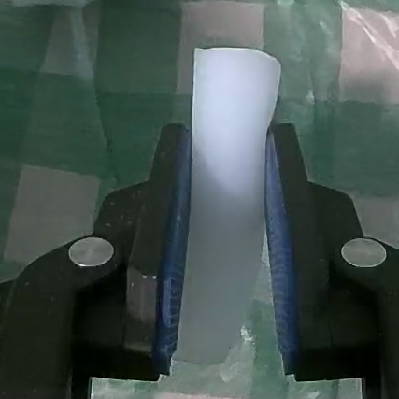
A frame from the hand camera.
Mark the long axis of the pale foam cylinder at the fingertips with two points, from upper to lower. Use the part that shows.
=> 236,47 and 215,365
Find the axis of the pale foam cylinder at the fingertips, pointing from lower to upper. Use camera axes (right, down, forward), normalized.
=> [0.07, -0.99, -0.08]
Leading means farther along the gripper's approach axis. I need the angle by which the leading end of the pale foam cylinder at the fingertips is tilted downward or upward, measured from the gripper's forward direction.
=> up by 60°
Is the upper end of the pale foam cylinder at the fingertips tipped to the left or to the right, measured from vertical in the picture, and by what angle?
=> right by 4°
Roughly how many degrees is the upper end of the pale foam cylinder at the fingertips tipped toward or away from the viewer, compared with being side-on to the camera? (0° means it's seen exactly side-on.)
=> toward by 6°
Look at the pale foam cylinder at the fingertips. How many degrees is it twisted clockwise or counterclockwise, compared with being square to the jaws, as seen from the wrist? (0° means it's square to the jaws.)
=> CW by 4°
